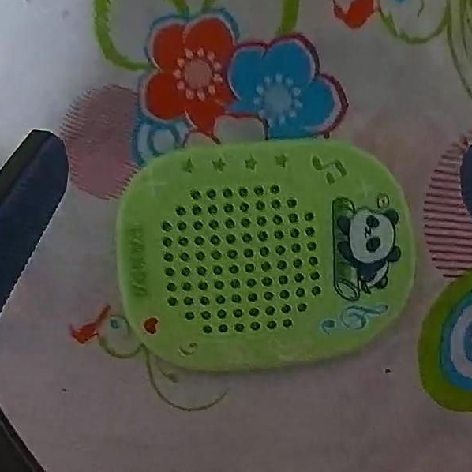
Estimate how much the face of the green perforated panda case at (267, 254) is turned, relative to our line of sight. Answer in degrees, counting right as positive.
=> 5
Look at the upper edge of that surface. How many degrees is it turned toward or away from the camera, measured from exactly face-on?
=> 6° toward the camera
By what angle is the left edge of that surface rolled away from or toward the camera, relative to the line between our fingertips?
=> 3° toward the camera
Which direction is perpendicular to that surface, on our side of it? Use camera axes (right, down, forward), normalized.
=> (0.02, 0.06, -1.00)
